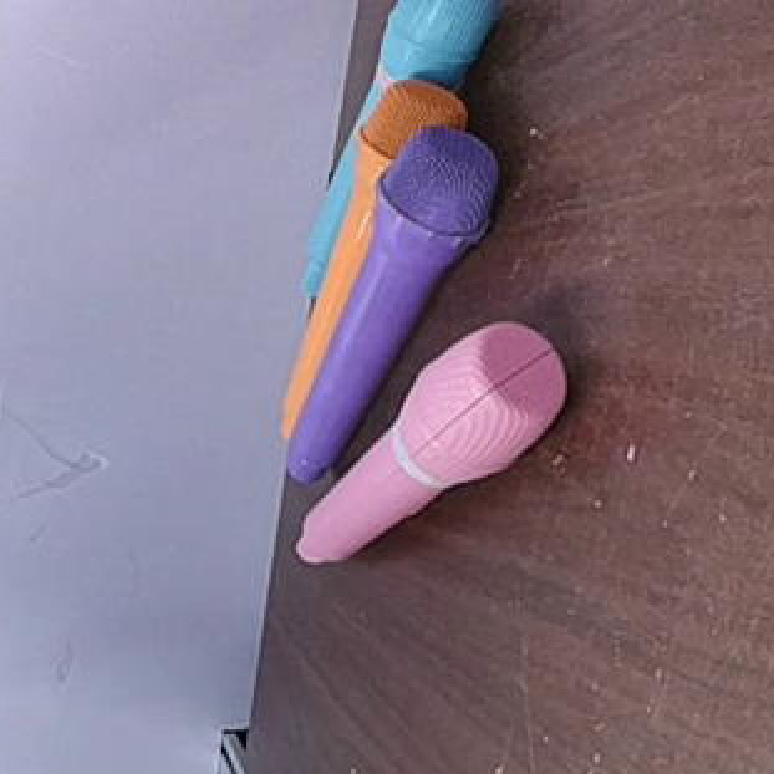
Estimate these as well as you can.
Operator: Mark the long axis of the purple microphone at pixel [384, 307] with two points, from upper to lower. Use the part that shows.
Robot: [469, 134] and [300, 481]
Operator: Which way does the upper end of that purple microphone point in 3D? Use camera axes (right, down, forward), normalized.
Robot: [0.32, -0.60, -0.73]
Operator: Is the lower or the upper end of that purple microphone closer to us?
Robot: the upper end
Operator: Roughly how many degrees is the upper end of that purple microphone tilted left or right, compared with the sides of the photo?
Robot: right by 26°
